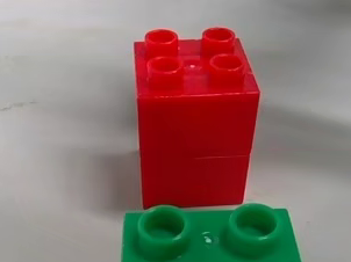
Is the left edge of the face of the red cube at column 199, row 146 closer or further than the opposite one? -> closer
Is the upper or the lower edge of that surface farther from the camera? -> lower
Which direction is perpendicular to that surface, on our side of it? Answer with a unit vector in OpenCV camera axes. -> (0.09, 0.51, -0.85)
